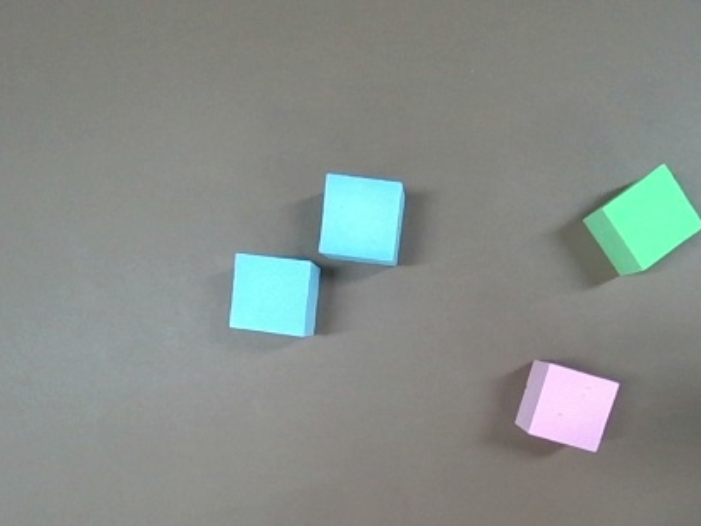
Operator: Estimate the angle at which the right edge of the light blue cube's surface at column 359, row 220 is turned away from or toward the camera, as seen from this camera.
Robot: 6 degrees toward
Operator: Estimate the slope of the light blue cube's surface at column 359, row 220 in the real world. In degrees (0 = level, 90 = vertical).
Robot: 2 degrees
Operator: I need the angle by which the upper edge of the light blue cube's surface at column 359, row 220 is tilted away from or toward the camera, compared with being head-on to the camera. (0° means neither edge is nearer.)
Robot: 7 degrees away
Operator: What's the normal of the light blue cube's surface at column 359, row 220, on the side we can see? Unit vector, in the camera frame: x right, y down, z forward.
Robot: (-0.11, -0.06, -0.99)
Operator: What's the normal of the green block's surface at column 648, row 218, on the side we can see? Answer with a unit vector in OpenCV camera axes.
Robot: (-0.09, -0.08, -0.99)
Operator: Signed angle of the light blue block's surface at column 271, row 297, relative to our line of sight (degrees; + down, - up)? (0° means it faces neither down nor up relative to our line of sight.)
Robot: -3
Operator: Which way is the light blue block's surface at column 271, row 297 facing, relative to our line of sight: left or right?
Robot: left
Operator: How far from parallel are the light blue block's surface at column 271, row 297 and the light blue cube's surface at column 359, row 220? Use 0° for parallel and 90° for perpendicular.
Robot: 3 degrees
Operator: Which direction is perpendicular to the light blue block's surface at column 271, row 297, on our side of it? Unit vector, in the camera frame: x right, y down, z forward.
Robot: (-0.08, -0.10, -0.99)
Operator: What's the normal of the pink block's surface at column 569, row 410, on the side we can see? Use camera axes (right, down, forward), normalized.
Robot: (-0.09, -0.09, -0.99)
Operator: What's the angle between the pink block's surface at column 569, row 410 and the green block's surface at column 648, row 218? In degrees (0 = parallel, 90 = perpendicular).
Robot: 0 degrees
